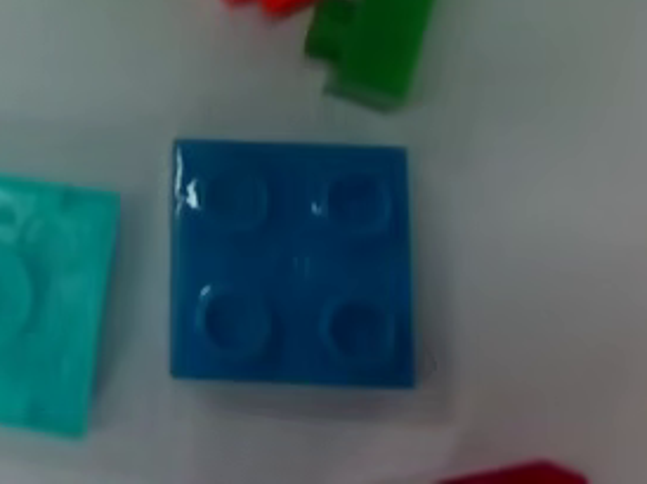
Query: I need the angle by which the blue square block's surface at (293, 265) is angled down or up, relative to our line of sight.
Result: Up by 1 degree.
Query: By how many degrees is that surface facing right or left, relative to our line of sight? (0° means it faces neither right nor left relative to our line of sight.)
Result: Right by 7 degrees.
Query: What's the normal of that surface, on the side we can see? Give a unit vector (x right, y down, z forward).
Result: x=0.15, y=-0.04, z=-0.99
